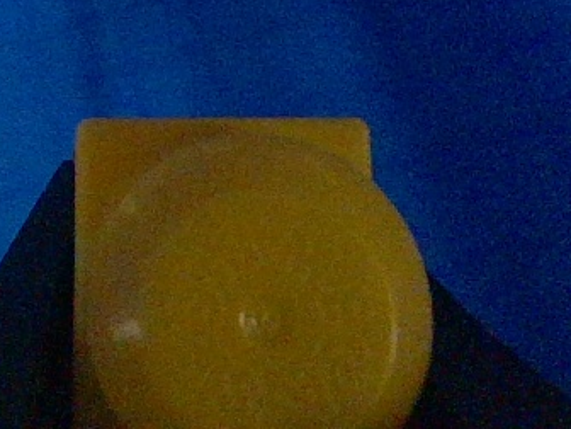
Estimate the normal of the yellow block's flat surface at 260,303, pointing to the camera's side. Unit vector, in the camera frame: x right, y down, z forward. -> (0.15, -0.12, -0.98)
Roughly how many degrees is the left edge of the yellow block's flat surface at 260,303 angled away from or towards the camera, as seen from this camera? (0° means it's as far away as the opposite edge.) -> 7 deg towards
